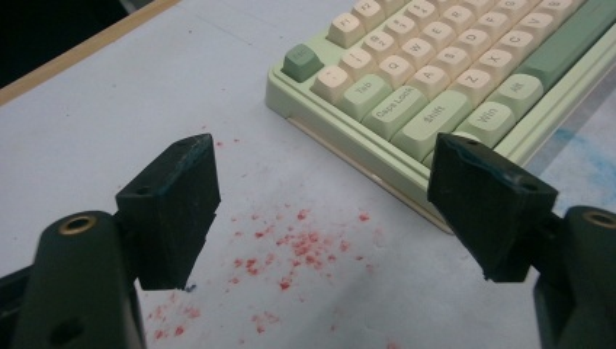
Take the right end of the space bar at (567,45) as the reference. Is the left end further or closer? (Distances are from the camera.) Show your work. Ends: left (529,81); right (614,1)
Axis, right to left (right, down, forward): (-0.75, 0.62, -0.23)
Result: closer
